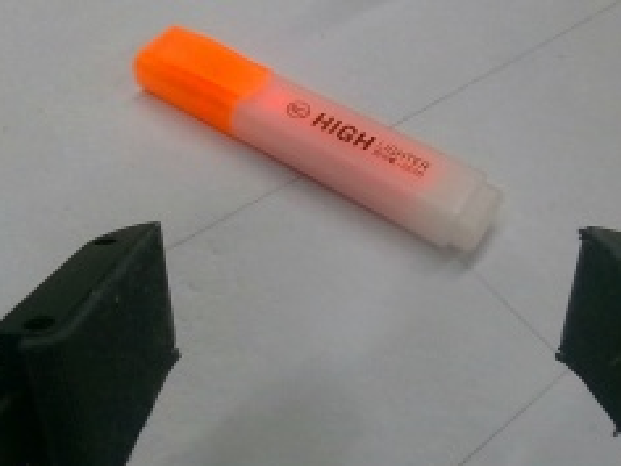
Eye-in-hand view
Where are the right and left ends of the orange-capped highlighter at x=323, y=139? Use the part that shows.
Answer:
x=491, y=222 and x=140, y=50
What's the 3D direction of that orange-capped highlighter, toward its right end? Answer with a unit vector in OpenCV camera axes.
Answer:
x=0.84, y=0.44, z=-0.32
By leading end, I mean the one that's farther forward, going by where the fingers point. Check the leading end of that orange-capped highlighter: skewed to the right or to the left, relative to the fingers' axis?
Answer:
left
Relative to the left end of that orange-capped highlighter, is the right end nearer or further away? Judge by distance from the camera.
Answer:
nearer
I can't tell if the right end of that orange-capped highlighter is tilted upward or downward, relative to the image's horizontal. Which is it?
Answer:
down
